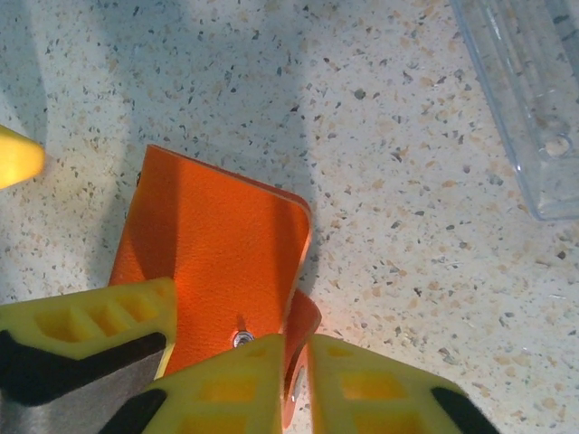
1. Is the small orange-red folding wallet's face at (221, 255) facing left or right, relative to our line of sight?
Left
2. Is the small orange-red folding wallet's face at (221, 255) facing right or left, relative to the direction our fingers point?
Left
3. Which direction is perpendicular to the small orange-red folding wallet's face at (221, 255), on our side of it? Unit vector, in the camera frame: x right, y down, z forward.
(-0.46, -0.03, -0.89)
